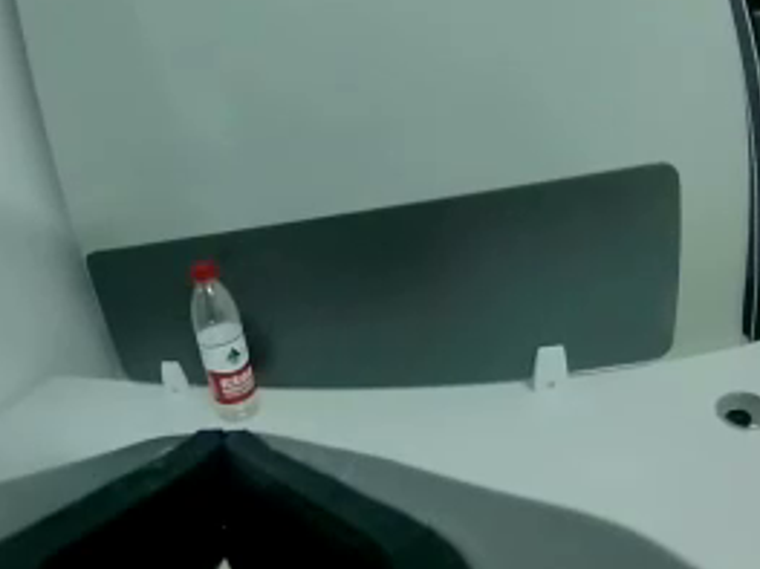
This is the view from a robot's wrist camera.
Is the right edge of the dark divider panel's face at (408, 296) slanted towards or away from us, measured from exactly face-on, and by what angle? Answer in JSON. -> {"direction": "towards", "degrees": 2}
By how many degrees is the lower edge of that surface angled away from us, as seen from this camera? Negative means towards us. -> 24
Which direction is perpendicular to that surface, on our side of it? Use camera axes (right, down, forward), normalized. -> x=-0.10, y=0.39, z=-0.92
